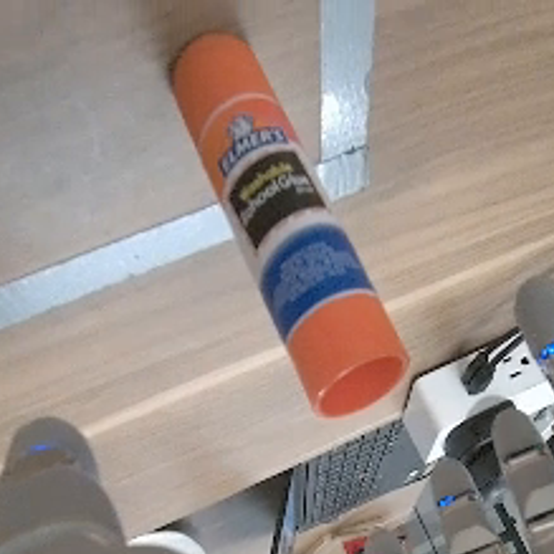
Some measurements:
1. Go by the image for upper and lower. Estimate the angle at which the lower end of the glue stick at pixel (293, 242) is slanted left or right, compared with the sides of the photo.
right by 27 deg
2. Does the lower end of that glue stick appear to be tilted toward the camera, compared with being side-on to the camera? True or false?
true
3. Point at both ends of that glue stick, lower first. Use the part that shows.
(374, 401) and (192, 41)
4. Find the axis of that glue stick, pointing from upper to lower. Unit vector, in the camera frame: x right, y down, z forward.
x=0.40, y=0.74, z=-0.55
